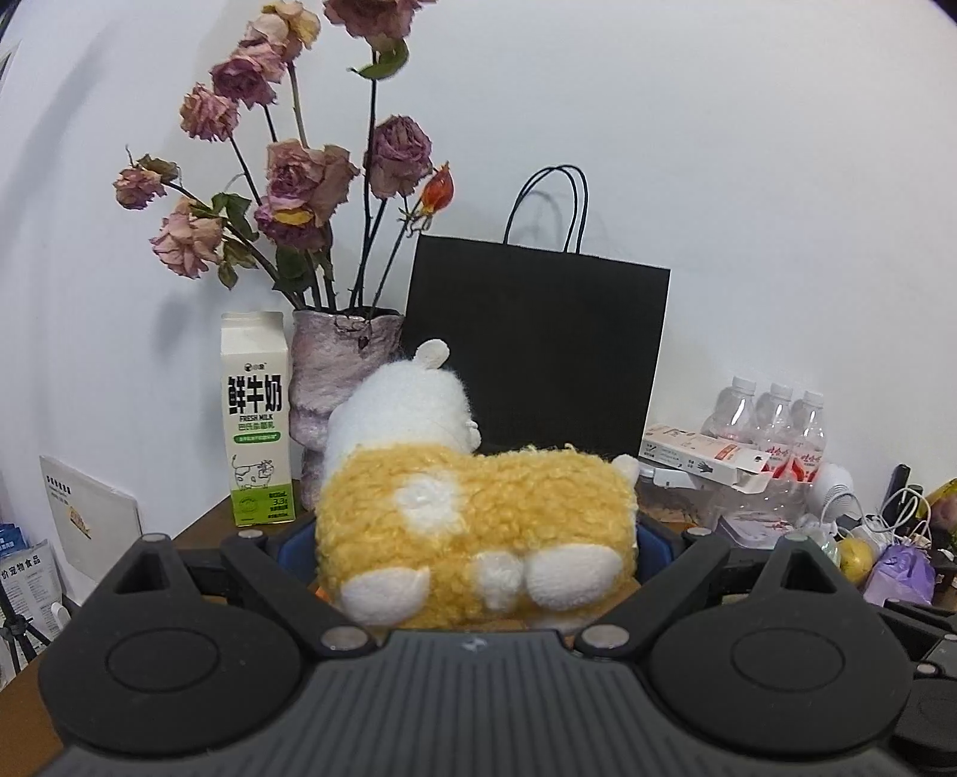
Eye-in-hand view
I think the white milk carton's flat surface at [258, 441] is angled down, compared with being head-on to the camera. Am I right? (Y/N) Y
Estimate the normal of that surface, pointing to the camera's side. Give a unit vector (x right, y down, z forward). (0.52, 0.23, -0.82)
